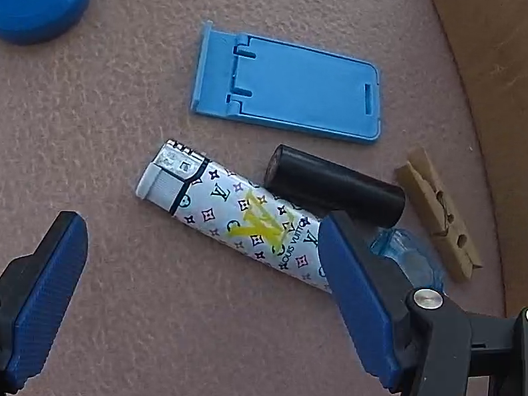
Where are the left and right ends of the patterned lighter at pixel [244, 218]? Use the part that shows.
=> [150, 161] and [338, 272]
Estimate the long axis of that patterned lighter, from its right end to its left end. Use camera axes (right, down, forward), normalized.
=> [-0.85, -0.51, -0.16]
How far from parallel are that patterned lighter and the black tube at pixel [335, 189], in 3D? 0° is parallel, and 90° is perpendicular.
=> 13°
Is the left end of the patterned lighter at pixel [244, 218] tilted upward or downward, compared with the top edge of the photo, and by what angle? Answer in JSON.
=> {"direction": "up", "degrees": 30}
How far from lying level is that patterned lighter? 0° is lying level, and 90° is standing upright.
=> 1°
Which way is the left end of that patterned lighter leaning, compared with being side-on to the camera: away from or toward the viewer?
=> toward
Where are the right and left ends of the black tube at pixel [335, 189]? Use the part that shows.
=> [402, 210] and [266, 168]
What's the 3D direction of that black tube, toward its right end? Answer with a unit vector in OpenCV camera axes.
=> [0.94, 0.30, 0.18]
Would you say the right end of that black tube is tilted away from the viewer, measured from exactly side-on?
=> yep
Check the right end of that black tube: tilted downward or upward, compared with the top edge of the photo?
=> down
